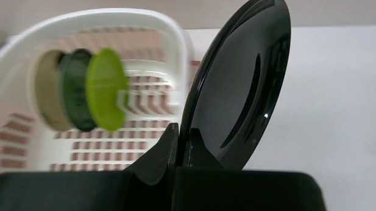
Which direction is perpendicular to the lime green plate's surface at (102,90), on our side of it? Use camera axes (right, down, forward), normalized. x=0.99, y=-0.05, z=-0.14
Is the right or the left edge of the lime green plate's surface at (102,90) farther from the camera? the right edge
